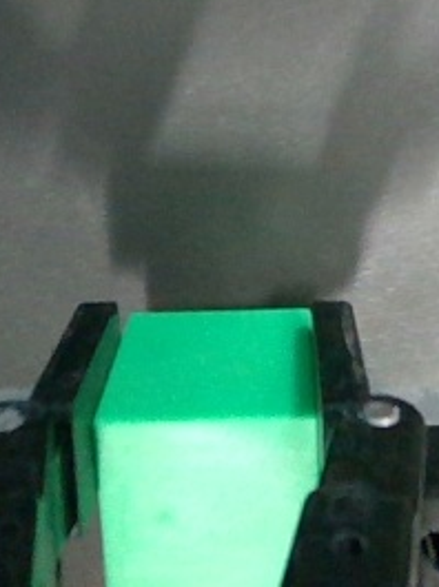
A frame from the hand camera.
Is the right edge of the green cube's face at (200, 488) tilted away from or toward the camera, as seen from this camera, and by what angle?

toward by 2 deg

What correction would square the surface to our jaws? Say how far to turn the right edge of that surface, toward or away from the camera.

turn it toward the camera by 2 deg

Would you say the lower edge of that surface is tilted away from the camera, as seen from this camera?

yes

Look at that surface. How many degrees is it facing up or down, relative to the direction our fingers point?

down by 3 deg

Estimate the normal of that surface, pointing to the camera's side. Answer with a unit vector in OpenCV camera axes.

(-0.02, 0.39, -0.92)

